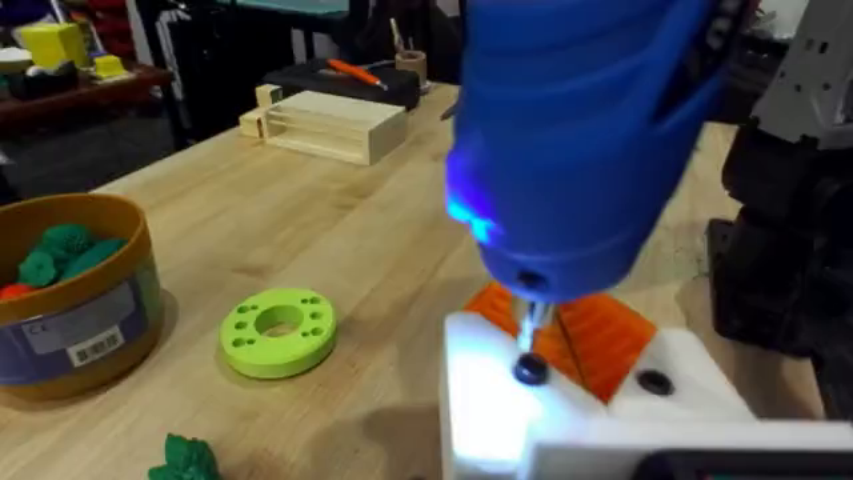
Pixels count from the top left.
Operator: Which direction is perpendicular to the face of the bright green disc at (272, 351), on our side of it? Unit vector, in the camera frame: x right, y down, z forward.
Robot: x=0.03, y=-0.84, z=-0.55
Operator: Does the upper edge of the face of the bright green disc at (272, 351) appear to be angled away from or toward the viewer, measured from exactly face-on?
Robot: away
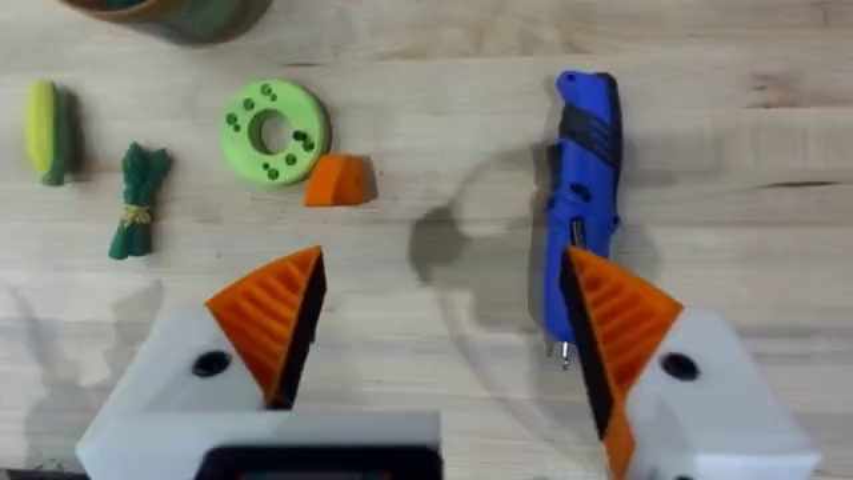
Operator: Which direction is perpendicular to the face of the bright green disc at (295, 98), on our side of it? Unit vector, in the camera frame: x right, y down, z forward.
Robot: x=-0.13, y=0.09, z=-0.99
